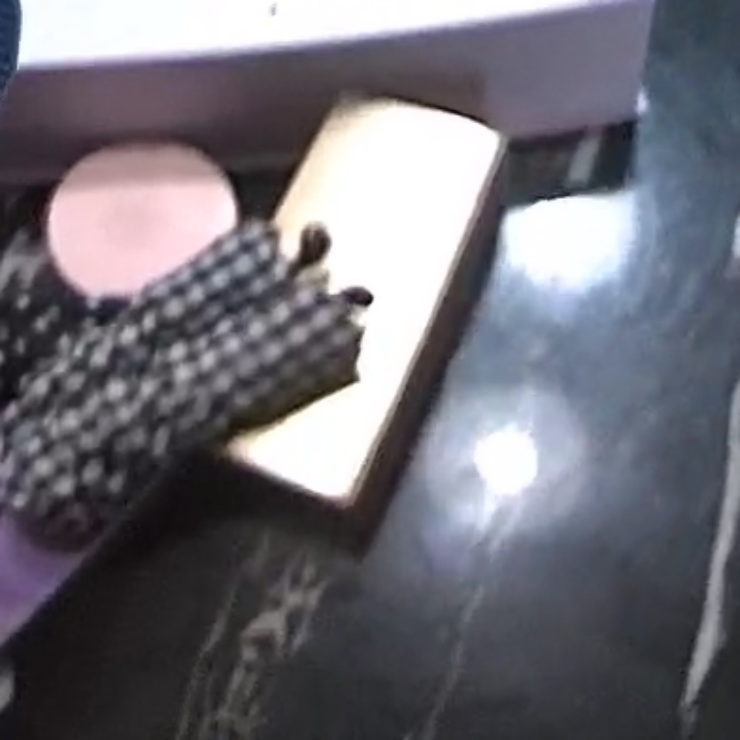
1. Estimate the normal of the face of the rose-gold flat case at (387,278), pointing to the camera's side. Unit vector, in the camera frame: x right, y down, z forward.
(-0.08, -0.28, -0.96)
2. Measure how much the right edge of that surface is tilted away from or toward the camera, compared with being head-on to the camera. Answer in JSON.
{"direction": "toward", "degrees": 4}
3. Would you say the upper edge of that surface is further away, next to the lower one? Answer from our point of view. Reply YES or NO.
YES
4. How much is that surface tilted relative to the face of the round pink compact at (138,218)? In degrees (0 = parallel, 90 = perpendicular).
2 degrees
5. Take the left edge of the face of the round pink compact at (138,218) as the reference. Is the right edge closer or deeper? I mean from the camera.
closer
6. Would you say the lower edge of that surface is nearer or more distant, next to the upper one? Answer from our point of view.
nearer
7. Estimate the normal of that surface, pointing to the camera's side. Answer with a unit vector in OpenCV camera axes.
(-0.11, -0.29, -0.95)
